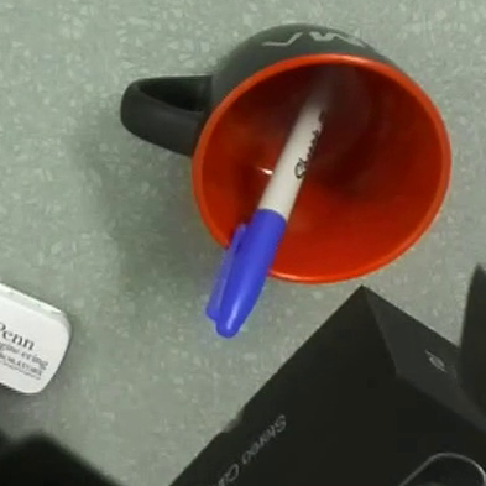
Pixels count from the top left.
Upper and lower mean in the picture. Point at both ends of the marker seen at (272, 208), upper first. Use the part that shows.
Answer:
(329, 80) and (217, 333)
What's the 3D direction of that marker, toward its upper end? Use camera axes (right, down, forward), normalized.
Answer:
x=0.36, y=-0.81, z=0.46
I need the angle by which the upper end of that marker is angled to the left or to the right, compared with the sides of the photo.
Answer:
24° right
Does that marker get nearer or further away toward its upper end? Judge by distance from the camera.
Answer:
Further away
